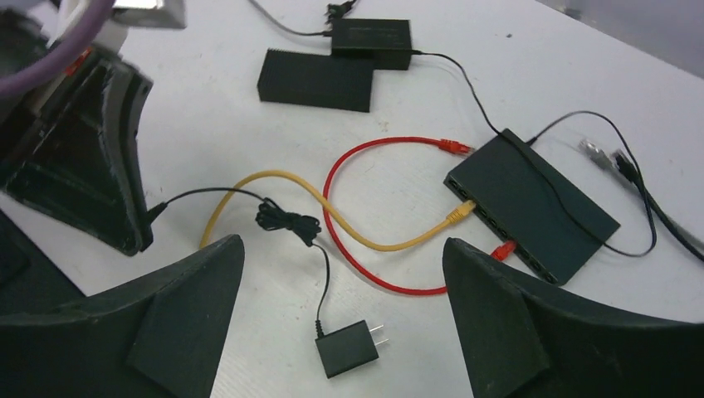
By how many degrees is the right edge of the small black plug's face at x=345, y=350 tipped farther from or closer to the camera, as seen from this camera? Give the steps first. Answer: Normal (right, down, forward): x=0.03, y=-0.43, z=-0.90
Result: 1 degree farther
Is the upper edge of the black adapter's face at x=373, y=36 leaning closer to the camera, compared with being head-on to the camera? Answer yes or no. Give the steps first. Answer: Normal (right, down, forward): x=0.02, y=-0.39, z=-0.92
Result: No
